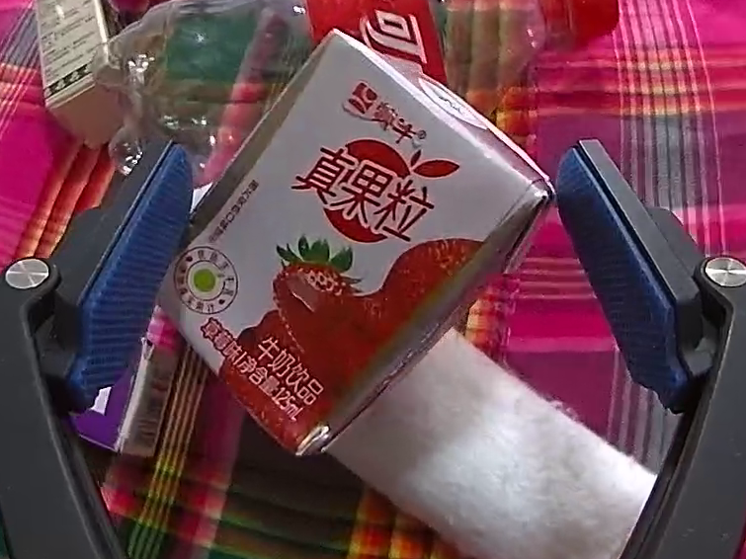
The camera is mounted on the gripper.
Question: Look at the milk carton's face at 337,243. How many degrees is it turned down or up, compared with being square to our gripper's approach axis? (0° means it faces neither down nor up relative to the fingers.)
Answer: up by 31°

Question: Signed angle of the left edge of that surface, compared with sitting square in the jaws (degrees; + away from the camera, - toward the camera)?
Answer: 18

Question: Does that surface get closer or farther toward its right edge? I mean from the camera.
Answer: closer

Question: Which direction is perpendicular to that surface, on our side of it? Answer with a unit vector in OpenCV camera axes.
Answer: (-0.30, 0.18, -0.94)

